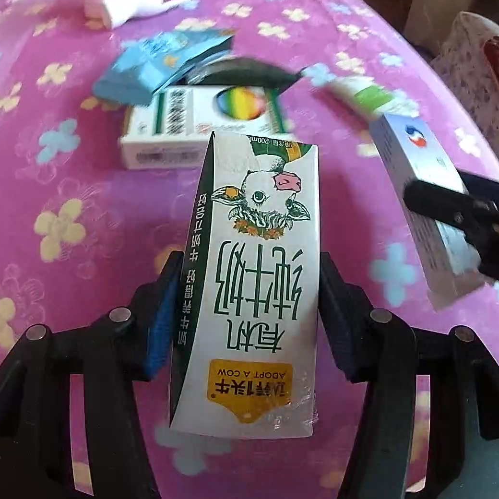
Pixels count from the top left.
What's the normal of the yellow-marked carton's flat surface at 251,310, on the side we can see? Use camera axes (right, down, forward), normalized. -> (0.11, -0.26, -0.96)
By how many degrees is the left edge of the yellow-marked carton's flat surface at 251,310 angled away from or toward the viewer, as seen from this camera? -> toward the viewer by 6°
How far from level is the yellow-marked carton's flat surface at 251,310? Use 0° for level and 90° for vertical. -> 7°
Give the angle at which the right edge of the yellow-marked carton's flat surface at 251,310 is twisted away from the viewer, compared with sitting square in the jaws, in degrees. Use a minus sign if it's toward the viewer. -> 5
